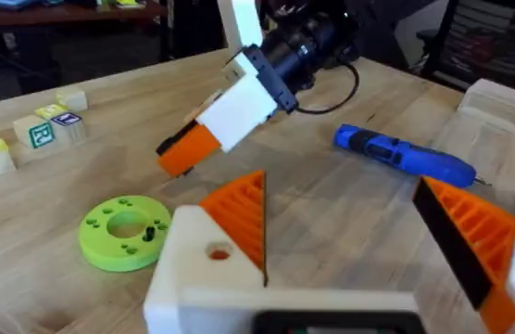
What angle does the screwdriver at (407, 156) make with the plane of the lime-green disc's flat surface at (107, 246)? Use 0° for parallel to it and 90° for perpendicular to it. 2°
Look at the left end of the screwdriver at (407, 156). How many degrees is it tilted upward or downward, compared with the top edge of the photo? 19° upward
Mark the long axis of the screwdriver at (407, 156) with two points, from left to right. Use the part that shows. (335, 132) and (490, 185)
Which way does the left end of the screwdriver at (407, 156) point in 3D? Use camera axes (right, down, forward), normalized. (-0.86, -0.36, 0.35)
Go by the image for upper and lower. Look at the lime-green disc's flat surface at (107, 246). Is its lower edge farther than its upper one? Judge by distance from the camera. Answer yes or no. no
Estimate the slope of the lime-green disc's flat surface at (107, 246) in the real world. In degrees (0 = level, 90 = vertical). 0°
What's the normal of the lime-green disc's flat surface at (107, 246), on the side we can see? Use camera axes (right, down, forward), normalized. (0.13, -0.80, -0.59)
